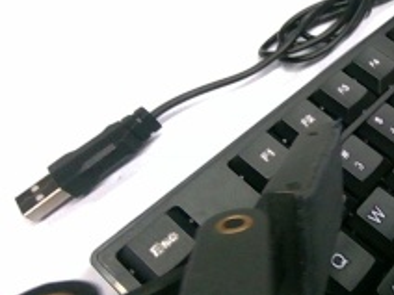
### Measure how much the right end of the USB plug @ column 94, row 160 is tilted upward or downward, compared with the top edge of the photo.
upward by 37°

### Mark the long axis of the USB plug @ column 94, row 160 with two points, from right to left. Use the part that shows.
column 153, row 115 and column 23, row 214

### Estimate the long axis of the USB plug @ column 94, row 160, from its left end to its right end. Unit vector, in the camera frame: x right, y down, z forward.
x=0.72, y=-0.68, z=0.14

